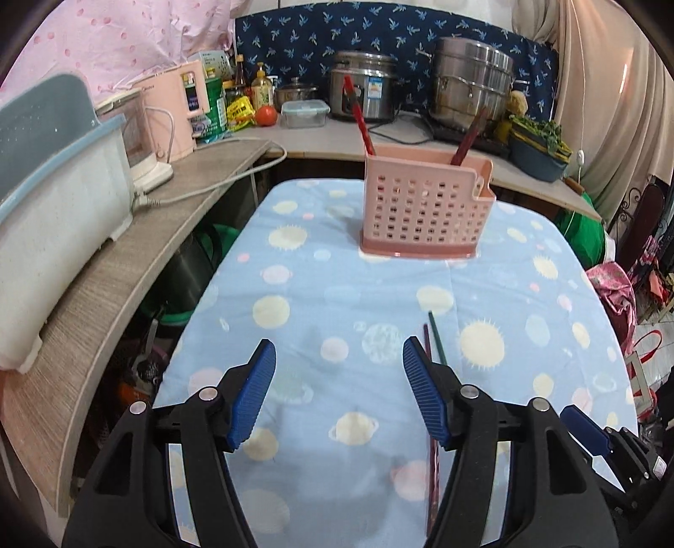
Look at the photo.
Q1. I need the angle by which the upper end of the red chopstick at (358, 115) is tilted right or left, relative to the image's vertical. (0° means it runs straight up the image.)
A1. 19° left

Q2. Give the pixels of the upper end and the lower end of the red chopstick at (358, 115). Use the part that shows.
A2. (344, 75) and (371, 156)

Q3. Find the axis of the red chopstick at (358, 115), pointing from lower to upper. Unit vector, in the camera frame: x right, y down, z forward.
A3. [-0.32, -0.79, -0.52]

